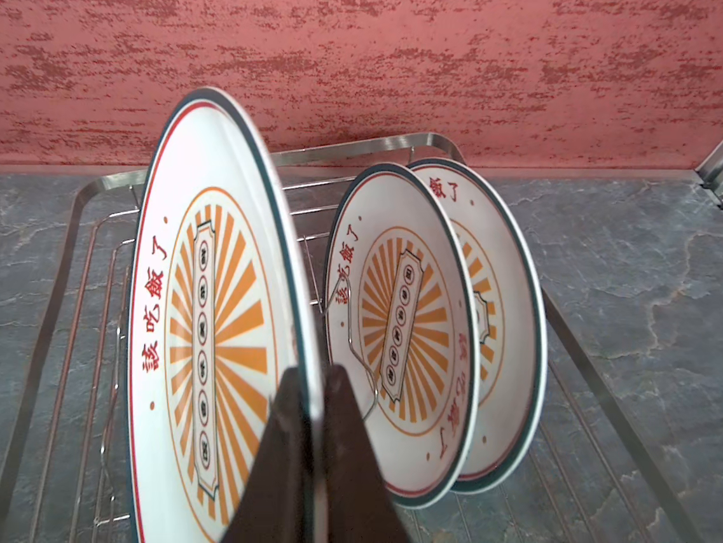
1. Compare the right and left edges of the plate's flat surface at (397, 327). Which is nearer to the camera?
The right edge.
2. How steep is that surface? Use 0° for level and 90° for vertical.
73°.
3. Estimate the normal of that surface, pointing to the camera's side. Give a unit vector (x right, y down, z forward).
[-0.89, 0.01, -0.45]
